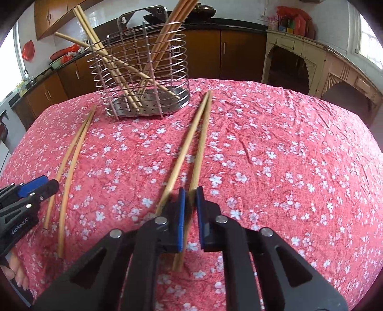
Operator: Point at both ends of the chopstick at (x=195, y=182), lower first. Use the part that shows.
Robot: (x=178, y=271) and (x=210, y=91)
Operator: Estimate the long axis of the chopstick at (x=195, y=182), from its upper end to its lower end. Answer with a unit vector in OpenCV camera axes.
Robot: (-0.17, 0.77, -0.61)
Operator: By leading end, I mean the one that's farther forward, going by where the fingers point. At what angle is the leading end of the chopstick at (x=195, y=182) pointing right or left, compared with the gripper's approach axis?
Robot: right by 12°
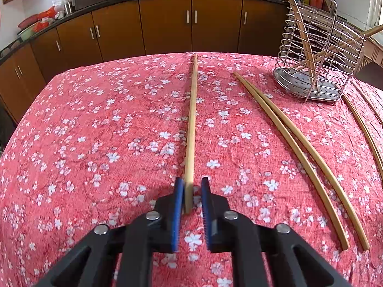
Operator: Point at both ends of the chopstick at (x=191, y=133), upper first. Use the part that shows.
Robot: (x=196, y=53) and (x=186, y=213)
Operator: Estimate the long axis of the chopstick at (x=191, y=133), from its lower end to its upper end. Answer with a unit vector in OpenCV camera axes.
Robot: (0.04, -0.79, 0.62)
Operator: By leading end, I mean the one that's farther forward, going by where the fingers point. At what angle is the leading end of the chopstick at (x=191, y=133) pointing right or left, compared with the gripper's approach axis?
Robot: right by 3°
